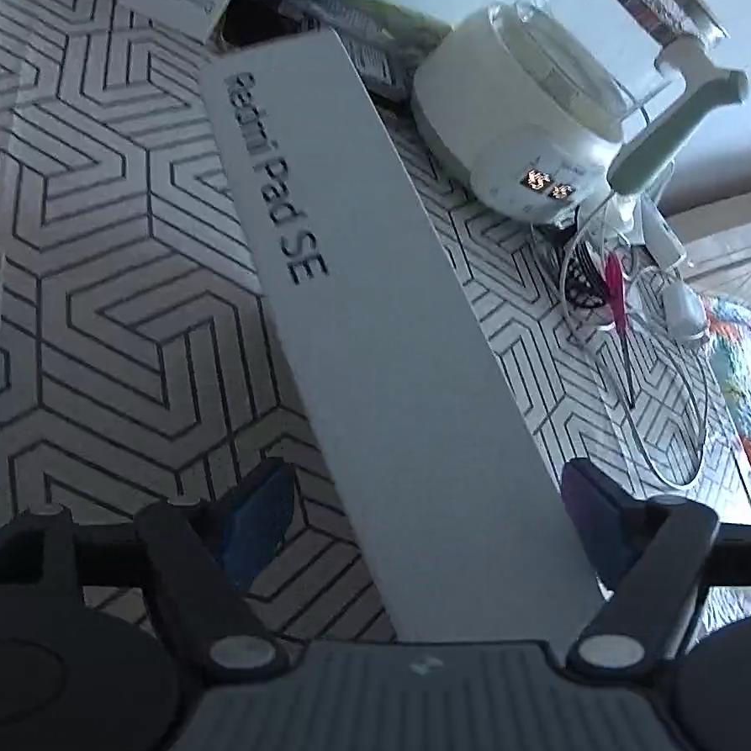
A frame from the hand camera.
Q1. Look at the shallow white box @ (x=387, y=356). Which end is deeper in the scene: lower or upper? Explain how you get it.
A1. Ends: upper (x=262, y=41); lower (x=522, y=667)
Axis, lower to upper (right, down, forward): (-0.36, -0.90, 0.24)
Result: the upper end

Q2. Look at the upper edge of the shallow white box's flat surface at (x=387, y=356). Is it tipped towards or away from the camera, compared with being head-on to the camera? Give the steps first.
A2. Normal (right, down, forward): (0.00, -0.27, -0.96)
Result: away from the camera

